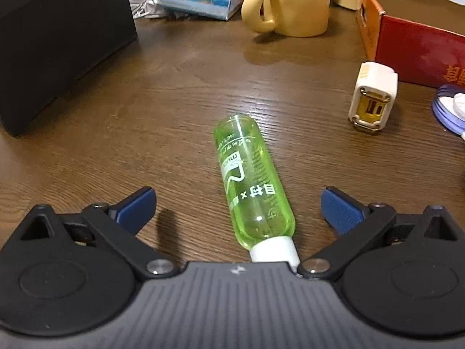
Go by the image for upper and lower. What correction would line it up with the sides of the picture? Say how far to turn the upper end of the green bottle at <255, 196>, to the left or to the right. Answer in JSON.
{"turn": "right", "degrees": 16}
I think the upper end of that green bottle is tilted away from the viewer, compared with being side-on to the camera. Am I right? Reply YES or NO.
YES
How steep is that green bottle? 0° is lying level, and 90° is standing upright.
3 degrees
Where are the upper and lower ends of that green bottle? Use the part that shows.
<231, 116> and <278, 275>
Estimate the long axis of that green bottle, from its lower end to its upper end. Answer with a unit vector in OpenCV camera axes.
[-0.19, -0.79, 0.58]
